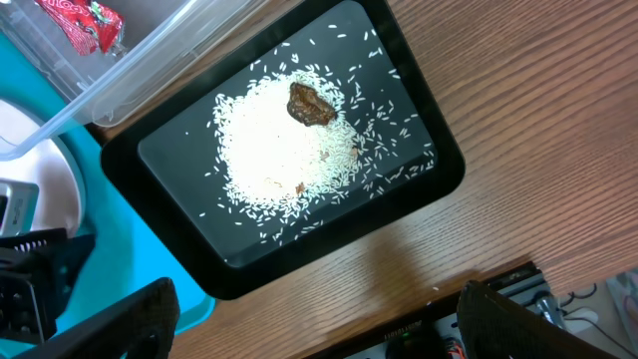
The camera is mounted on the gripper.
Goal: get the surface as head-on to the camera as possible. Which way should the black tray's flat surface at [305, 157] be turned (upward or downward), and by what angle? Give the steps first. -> Normal (right, down, forward): [-0.05, 0.35, -0.94]
Result: turn it up by 17°
